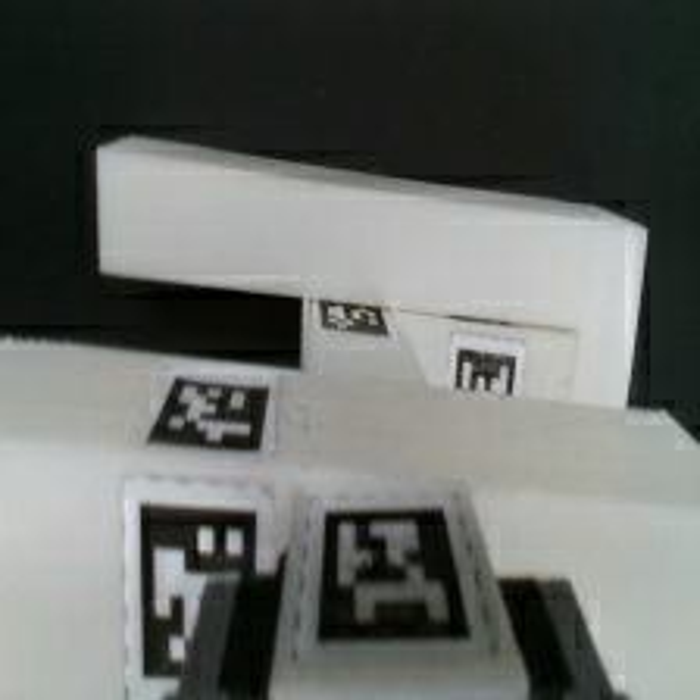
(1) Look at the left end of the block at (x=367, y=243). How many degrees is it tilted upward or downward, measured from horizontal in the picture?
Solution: up by 8 degrees
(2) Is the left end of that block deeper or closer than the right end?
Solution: closer
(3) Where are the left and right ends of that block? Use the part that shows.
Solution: (x=97, y=202) and (x=642, y=282)
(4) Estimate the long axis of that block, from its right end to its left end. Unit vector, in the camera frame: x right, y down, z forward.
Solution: x=-0.99, y=-0.06, z=-0.13
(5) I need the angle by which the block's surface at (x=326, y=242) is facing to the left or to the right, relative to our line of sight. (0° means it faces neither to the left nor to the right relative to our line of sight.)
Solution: right by 4 degrees
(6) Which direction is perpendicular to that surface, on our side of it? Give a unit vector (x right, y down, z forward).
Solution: x=0.11, y=0.26, z=-0.96
